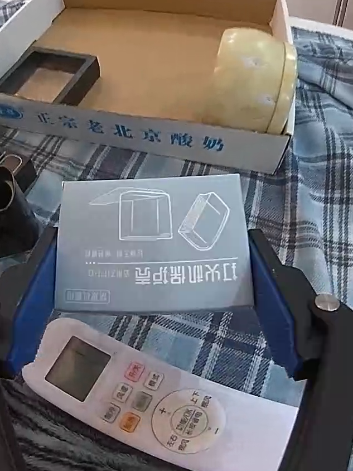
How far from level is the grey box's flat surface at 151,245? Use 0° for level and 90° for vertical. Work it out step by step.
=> Normal (right, down, forward): x=0.03, y=-0.28, z=-0.96
Up: x=0.04, y=-0.49, z=-0.87
Result: 14 deg
